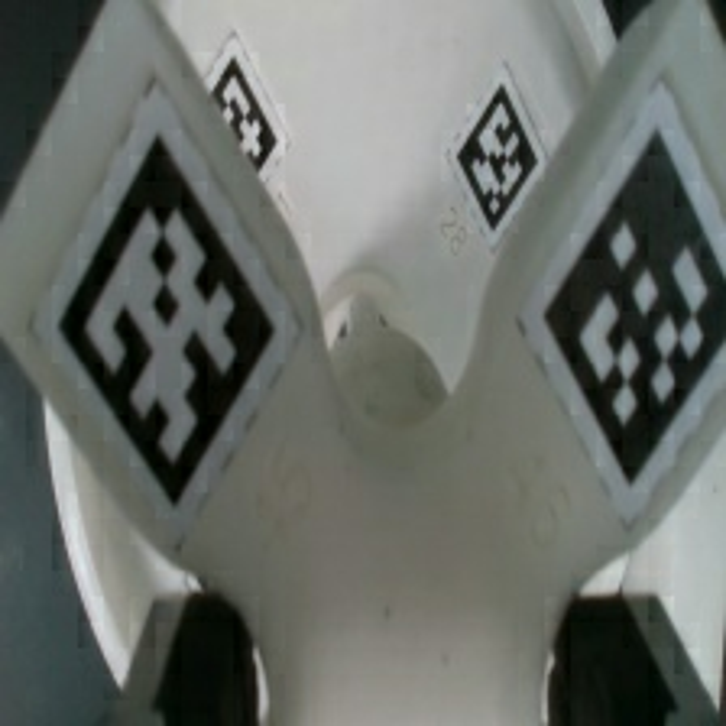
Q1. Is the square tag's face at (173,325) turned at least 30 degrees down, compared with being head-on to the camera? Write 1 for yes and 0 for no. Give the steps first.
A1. Normal (right, down, forward): x=0.07, y=0.31, z=-0.95
Result: 0

